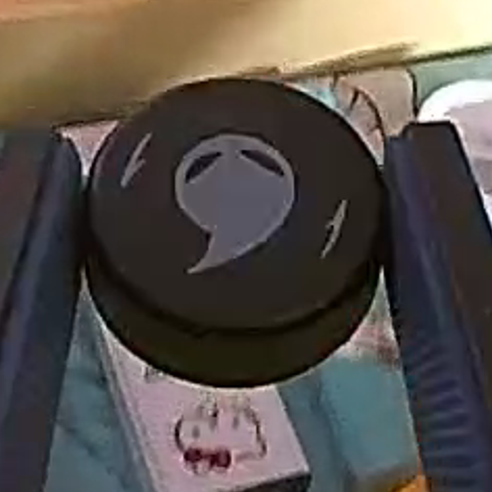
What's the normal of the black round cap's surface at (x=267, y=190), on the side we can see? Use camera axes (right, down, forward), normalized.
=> (0.03, -0.45, -0.89)
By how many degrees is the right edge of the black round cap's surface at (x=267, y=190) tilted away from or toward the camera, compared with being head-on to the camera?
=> 3° away
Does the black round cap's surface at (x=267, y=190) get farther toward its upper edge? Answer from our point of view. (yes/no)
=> yes
